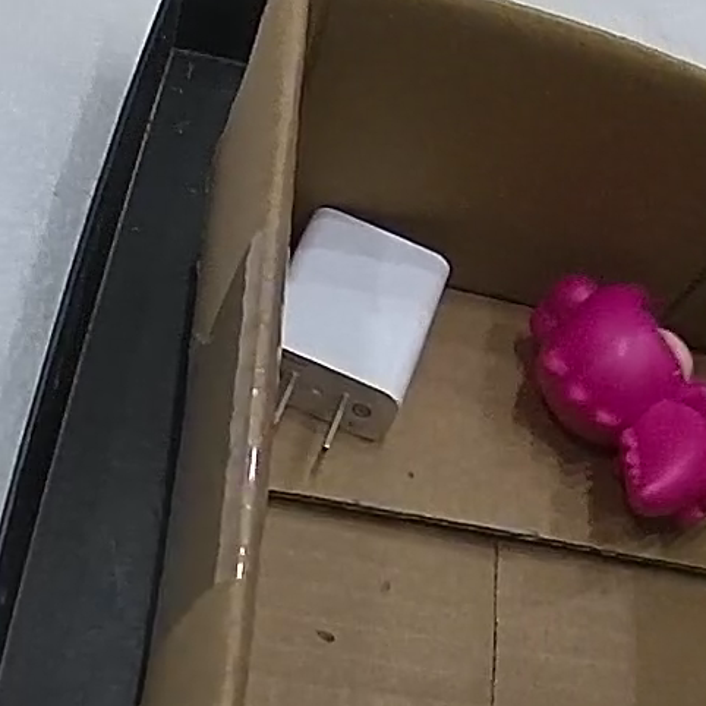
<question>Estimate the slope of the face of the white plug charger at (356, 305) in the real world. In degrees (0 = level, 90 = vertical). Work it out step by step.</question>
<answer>Normal (right, down, forward): x=0.34, y=-0.51, z=-0.79
Up: x=0.28, y=-0.53, z=-0.80
Result: 4 degrees</answer>
